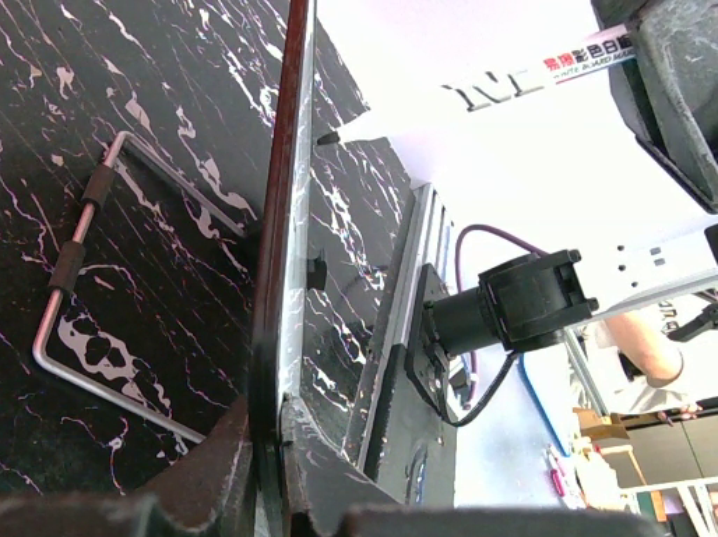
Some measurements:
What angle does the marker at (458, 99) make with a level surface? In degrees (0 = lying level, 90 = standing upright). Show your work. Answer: Ends: right (633, 44); left (317, 143)
Axis, left to right (right, down, forward): (0.95, -0.28, 0.12)
Up: (0.84, -0.37, -0.39)
Result: 59 degrees
